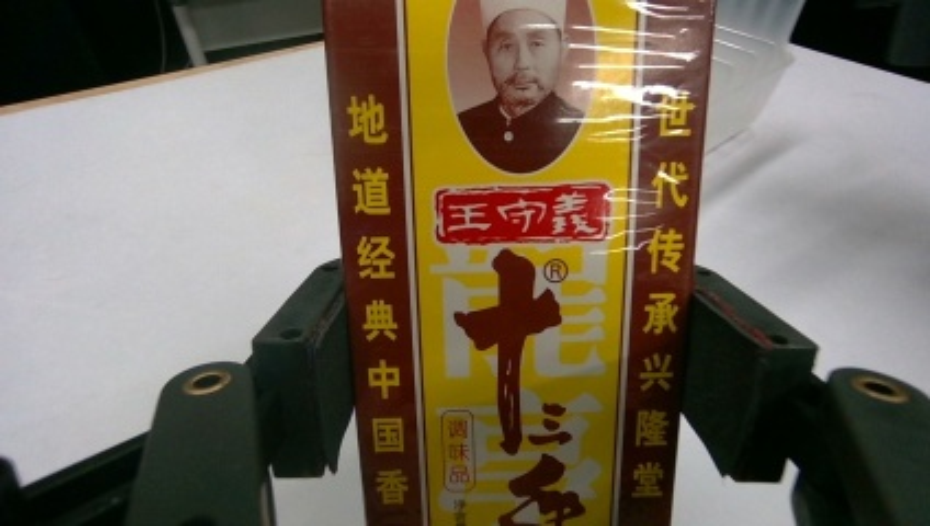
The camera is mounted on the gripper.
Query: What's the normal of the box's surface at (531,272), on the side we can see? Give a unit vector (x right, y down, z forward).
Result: x=0.01, y=0.22, z=-0.98
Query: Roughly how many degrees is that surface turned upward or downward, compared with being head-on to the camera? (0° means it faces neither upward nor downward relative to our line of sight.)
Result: Down by 14 degrees
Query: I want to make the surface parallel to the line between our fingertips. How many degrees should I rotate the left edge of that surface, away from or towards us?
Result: Turn it away from us by 1 degree
